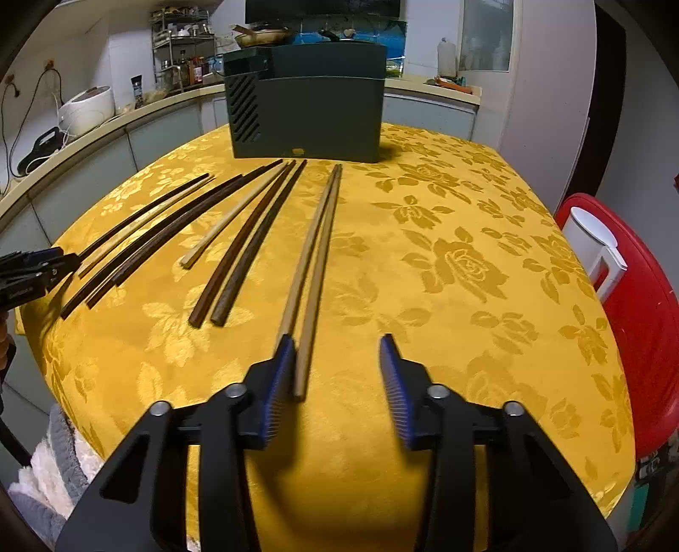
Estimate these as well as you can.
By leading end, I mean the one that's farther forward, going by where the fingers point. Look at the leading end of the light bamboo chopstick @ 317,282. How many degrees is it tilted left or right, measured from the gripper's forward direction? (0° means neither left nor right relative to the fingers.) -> 5 deg right
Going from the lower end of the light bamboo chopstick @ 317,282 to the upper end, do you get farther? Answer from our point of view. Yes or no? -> yes
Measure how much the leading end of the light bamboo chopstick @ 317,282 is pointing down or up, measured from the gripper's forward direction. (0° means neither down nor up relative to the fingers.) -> 30 deg up
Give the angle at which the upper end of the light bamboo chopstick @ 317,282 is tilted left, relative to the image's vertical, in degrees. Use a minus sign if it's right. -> -10
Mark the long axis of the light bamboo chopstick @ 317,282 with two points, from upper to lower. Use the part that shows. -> 339,164 and 297,399
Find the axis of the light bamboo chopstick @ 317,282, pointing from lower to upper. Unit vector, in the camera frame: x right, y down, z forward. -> [0.07, -0.70, 0.71]
